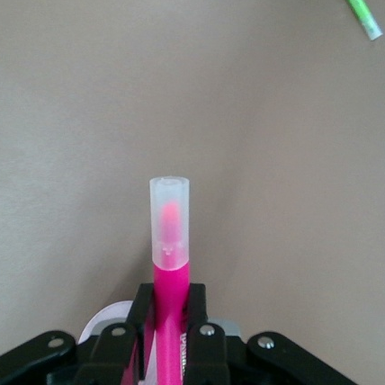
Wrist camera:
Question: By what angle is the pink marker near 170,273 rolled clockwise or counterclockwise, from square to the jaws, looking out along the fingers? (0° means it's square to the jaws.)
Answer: 2 deg clockwise

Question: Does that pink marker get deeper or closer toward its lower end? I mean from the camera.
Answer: Deeper

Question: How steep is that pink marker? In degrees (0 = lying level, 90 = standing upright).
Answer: 23 deg

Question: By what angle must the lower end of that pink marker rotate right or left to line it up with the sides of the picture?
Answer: 0 deg

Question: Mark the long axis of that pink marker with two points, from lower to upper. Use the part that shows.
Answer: 169,384 and 170,177

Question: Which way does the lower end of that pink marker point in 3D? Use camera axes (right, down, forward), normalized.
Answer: [-0.02, 0.97, 0.26]

